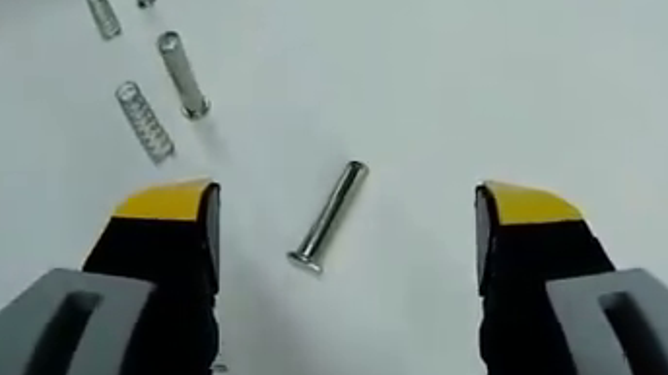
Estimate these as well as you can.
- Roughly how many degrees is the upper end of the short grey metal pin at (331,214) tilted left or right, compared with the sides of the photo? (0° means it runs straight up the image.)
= Right by 29 degrees
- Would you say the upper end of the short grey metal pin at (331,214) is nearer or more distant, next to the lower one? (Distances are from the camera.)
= More distant
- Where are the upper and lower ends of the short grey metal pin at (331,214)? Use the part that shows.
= (359,161) and (302,266)
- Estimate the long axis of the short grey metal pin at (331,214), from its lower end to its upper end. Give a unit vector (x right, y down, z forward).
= x=0.43, y=-0.81, z=0.40
